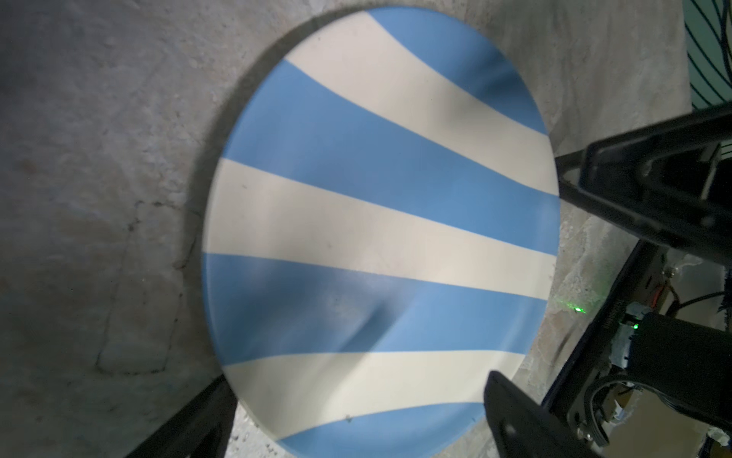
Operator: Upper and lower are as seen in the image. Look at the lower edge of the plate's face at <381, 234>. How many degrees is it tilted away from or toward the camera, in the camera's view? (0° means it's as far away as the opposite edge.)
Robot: 7° away from the camera
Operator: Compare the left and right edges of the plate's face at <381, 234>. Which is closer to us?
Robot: the left edge
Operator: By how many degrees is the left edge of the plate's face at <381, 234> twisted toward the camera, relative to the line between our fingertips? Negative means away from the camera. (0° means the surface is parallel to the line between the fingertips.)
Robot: 25
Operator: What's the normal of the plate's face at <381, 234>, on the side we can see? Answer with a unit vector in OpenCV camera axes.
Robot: (0.45, 0.08, -0.89)
